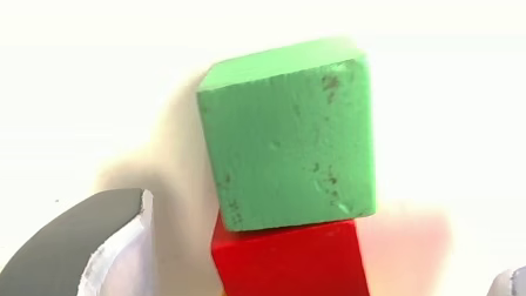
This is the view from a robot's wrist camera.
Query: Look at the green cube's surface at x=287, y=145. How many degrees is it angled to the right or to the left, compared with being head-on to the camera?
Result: 0°
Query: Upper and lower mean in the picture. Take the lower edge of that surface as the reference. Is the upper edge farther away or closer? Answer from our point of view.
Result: closer
